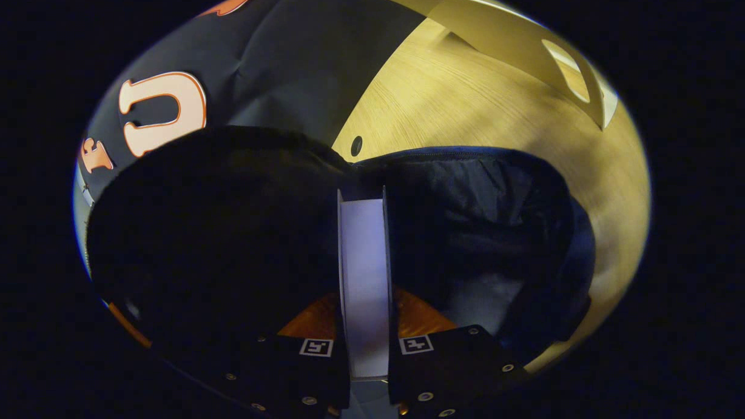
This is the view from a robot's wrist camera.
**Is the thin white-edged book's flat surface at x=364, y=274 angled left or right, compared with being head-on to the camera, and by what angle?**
0°

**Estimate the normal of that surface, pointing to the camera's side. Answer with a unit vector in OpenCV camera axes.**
x=0.04, y=-0.31, z=-0.95

